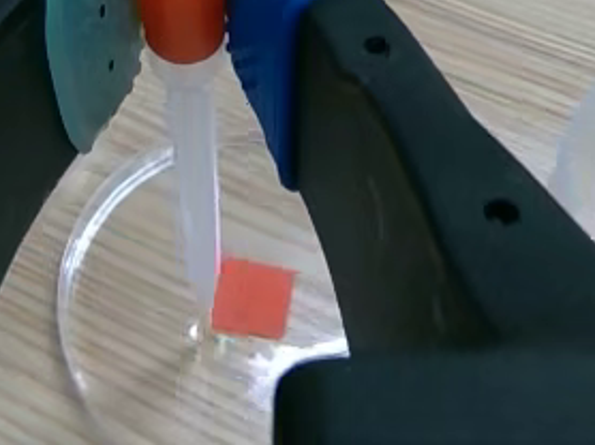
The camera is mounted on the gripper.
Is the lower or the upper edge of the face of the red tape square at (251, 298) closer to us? Lower.
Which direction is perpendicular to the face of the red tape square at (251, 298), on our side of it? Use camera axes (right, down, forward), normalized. (0.14, -0.45, -0.88)
